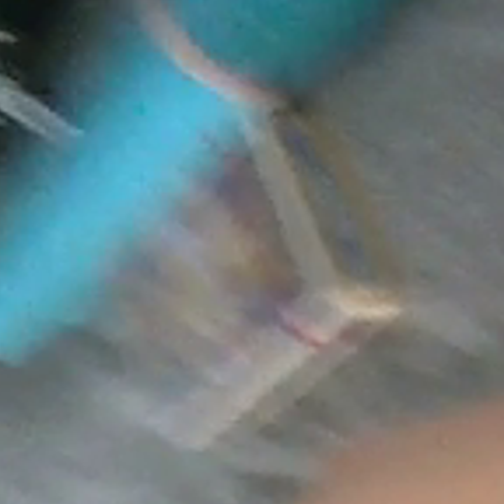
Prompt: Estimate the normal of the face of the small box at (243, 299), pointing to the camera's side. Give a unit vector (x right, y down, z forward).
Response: (-0.81, 0.06, -0.58)

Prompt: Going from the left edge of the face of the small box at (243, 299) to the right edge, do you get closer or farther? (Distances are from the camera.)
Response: closer

